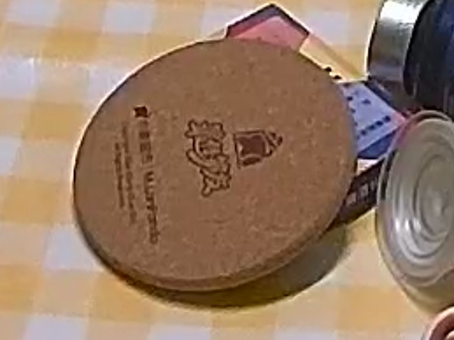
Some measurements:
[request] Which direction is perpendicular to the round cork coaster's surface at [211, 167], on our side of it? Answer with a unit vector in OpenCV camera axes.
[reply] x=-0.26, y=-0.51, z=-0.82
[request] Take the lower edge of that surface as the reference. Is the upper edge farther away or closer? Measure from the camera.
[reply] farther away
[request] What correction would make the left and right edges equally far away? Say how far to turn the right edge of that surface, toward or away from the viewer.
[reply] turn it 18 degrees away from the viewer
